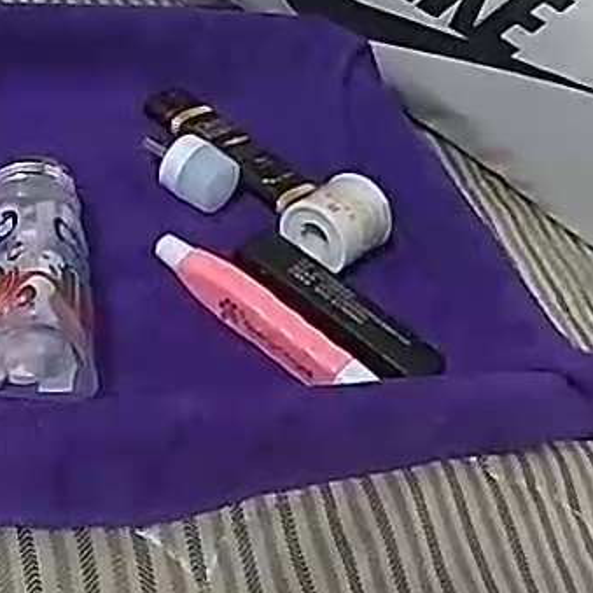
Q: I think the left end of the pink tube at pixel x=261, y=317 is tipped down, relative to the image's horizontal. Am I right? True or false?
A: false
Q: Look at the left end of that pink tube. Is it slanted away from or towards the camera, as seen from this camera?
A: away
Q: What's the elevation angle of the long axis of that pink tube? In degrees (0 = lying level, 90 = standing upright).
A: 1°
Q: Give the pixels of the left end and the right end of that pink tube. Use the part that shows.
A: x=156, y=242 and x=363, y=395
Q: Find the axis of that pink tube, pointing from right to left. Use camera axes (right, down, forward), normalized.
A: (-0.79, -0.56, 0.27)
